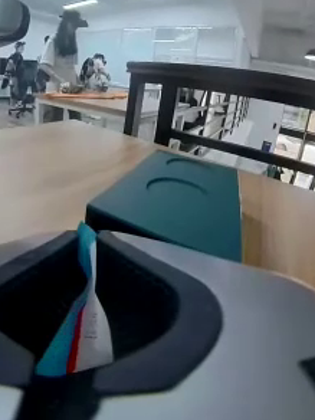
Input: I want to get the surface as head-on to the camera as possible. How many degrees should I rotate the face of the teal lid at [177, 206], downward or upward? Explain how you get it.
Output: Normal (right, down, forward): x=0.21, y=-0.81, z=-0.55
Result: turn it down by 58 deg
